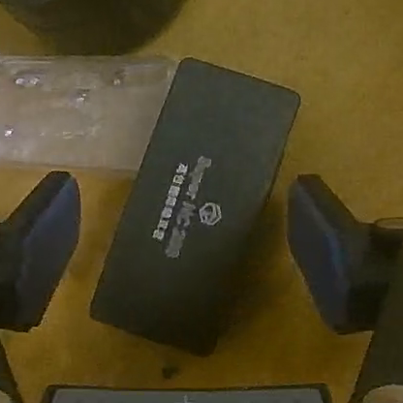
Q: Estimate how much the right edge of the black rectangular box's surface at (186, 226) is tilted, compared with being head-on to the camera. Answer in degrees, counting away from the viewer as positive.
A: -6
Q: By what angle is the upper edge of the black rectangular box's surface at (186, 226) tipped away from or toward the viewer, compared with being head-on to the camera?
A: 3 degrees away
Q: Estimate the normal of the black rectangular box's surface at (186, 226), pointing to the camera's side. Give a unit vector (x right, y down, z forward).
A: x=-0.09, y=-0.08, z=-0.99
